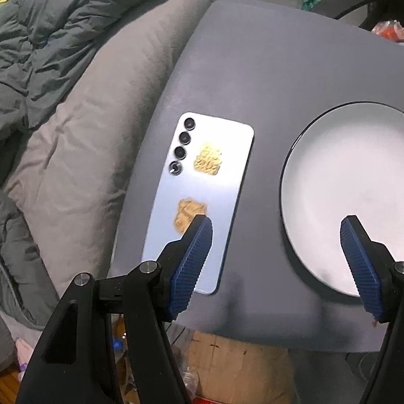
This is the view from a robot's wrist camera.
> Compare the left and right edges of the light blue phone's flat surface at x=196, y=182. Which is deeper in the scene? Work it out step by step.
Normal (right, down, forward): (-0.19, -0.07, -0.98)
Result: left
